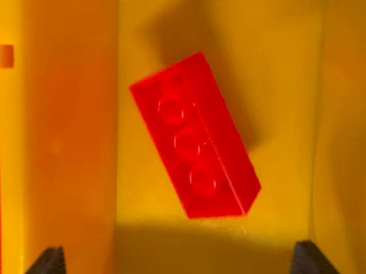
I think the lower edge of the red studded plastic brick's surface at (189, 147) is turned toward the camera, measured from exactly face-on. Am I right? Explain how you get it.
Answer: Normal (right, down, forward): [-0.25, 0.30, -0.92]
Result: no
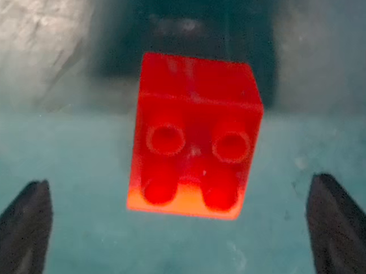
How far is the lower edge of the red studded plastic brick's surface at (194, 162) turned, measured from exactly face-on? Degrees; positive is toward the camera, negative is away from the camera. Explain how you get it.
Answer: Normal (right, down, forward): [0.04, 0.57, -0.82]
Result: -38
